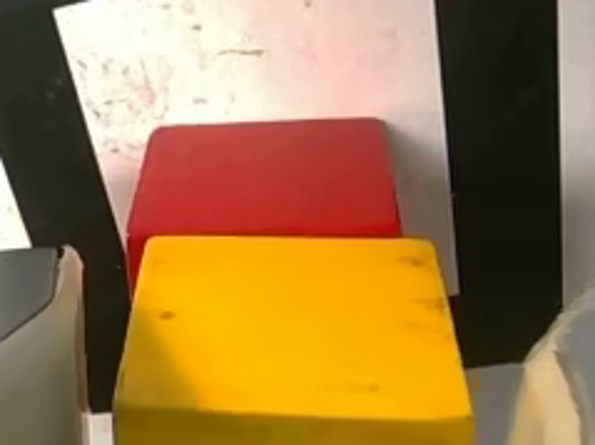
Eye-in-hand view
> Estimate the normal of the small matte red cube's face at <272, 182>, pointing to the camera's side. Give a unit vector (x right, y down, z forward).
x=0.01, y=-0.87, z=-0.50
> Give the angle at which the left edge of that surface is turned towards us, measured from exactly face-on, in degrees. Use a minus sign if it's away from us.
-1
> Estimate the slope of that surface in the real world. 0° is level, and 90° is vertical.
89°.
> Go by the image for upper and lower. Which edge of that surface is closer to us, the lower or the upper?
The lower edge.
